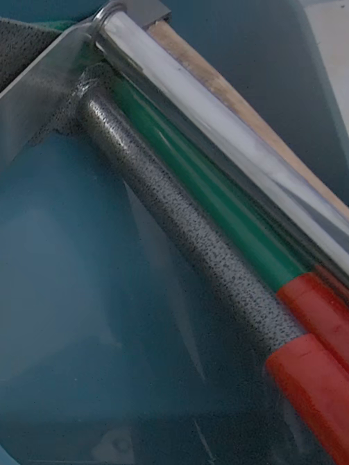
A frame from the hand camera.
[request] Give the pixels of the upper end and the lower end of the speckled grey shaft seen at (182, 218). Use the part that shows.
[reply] (81, 95) and (285, 344)
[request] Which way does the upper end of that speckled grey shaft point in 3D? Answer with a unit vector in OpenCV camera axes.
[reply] [-0.59, -0.71, 0.38]
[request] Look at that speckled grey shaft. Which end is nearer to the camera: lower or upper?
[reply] lower
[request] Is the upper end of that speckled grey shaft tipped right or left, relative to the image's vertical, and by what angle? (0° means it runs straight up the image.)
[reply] 39 deg left
